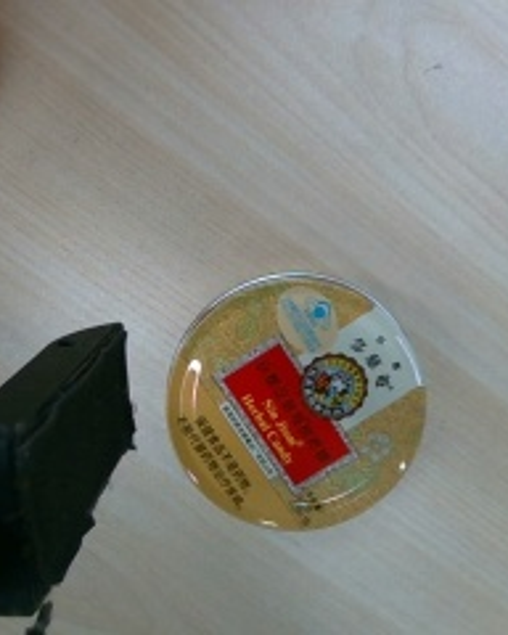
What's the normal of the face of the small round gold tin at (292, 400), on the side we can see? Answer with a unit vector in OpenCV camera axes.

(0.00, 0.12, -0.99)

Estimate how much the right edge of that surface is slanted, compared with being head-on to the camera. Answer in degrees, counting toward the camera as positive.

-4

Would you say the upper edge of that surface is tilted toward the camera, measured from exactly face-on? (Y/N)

Y

